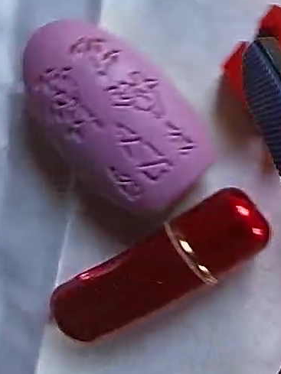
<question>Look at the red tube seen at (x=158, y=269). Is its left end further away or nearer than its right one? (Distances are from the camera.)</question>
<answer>Further away.</answer>
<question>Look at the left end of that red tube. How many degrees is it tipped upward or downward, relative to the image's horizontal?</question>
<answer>29° down.</answer>
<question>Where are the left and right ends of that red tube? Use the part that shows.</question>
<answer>(x=54, y=320) and (x=256, y=206)</answer>
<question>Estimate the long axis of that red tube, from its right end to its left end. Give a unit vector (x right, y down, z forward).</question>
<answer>[-0.81, 0.55, 0.22]</answer>
